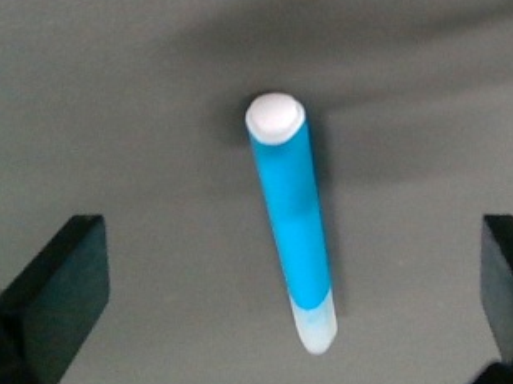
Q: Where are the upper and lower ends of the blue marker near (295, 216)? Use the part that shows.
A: (271, 93) and (323, 352)
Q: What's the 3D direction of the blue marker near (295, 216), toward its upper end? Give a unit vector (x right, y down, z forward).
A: x=-0.16, y=-0.57, z=-0.80
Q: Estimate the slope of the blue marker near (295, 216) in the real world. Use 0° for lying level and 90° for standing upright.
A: 1°
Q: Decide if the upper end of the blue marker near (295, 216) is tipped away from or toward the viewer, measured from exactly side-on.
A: Toward
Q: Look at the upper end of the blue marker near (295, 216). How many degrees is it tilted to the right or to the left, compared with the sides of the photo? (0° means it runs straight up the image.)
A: 11° left
